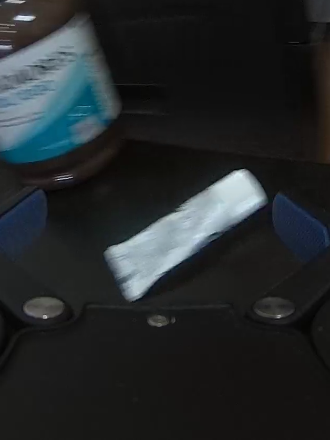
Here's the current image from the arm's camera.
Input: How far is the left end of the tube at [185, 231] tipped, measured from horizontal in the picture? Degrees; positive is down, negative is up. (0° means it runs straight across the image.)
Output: 35
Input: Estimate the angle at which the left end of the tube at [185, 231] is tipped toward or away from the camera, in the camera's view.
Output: away from the camera by 5°
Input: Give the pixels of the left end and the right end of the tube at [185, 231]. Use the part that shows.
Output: [111, 280] and [256, 179]
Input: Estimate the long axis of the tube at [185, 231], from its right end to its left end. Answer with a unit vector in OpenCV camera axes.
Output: x=-0.81, y=0.57, z=0.10
